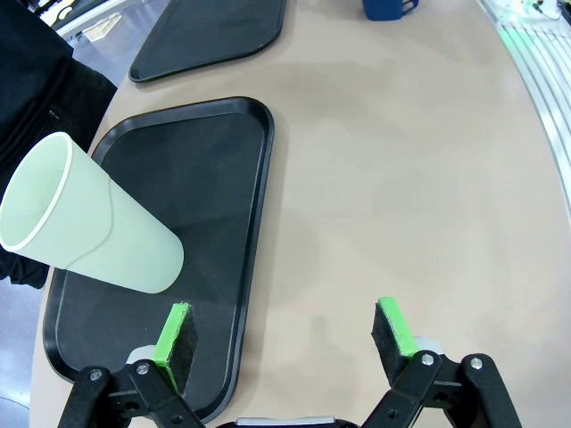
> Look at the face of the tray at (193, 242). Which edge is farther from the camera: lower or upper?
Upper.
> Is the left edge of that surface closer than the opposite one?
No.
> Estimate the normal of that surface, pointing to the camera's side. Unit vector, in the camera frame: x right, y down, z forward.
[-0.25, -0.41, -0.88]
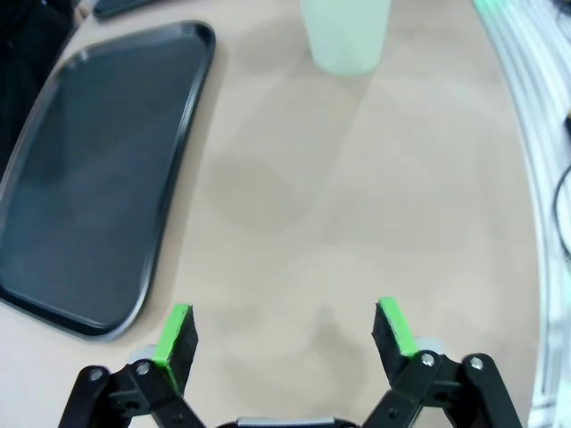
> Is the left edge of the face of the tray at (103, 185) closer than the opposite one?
No.
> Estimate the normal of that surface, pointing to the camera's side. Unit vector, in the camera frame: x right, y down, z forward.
[-0.15, -0.33, -0.93]
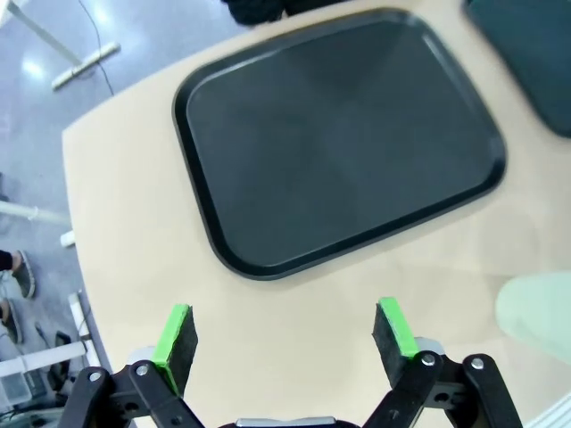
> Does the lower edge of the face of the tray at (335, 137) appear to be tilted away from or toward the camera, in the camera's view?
Toward.
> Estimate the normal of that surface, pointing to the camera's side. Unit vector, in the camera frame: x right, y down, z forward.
[-0.11, -0.17, -0.98]
